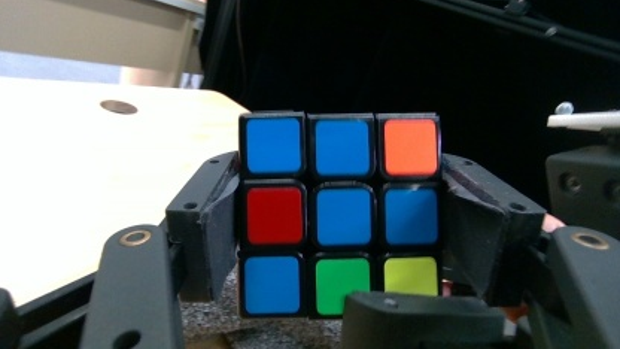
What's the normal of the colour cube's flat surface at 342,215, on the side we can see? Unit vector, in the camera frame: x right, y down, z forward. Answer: x=0.02, y=-0.07, z=-1.00
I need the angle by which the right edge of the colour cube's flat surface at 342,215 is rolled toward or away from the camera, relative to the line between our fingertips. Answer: 0 degrees
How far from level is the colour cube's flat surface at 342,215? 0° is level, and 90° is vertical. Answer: 62 degrees
